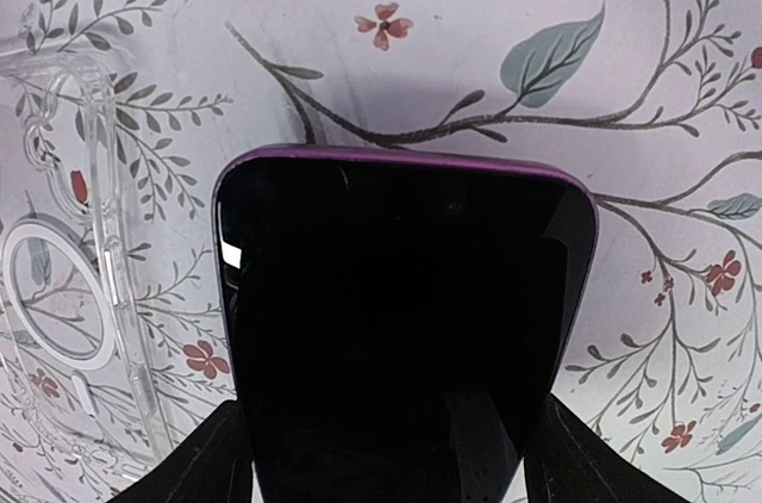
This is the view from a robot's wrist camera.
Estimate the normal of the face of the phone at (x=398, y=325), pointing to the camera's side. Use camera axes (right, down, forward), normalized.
x=-0.02, y=0.39, z=-0.92
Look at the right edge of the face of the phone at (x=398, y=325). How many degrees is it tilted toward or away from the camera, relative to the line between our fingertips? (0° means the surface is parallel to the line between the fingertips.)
Toward by 1°
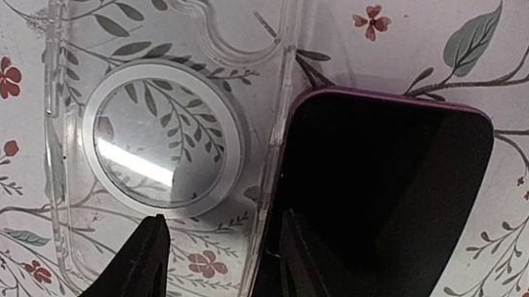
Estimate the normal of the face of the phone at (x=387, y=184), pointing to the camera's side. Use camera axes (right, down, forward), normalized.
x=-0.02, y=0.36, z=-0.93
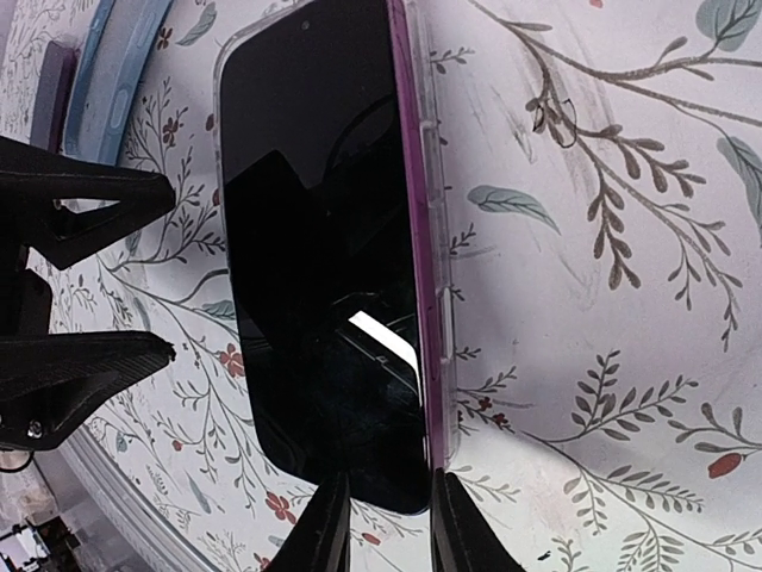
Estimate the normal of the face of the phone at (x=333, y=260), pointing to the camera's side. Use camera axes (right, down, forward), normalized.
x=-0.49, y=0.19, z=-0.85
